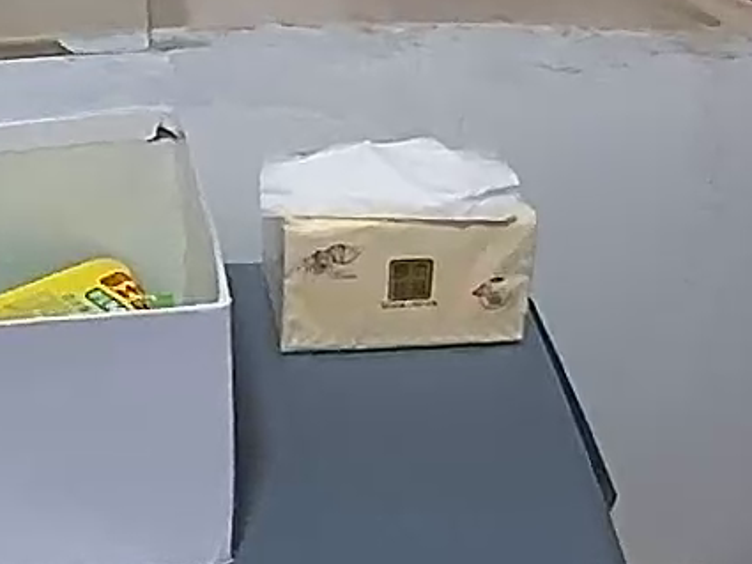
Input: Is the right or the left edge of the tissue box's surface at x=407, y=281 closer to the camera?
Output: Left.
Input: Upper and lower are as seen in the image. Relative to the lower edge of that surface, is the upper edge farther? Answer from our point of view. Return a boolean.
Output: False
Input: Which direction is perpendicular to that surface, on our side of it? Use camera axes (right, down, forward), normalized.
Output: [0.18, 0.50, -0.85]
